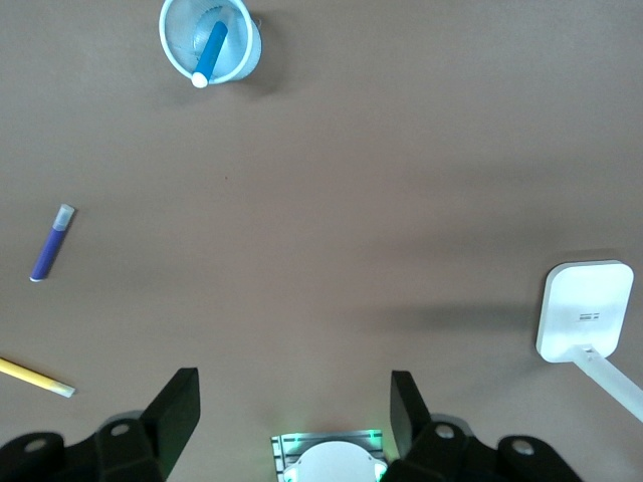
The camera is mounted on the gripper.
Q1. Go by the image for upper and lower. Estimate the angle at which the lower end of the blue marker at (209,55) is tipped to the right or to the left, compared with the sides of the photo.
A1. 22 deg left

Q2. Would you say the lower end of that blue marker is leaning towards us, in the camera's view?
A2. yes

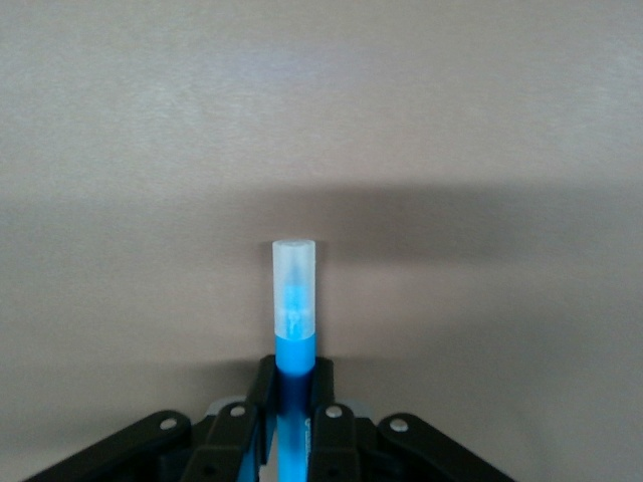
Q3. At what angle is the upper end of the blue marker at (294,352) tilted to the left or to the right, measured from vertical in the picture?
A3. 1 deg right

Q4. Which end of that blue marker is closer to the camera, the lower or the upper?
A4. upper

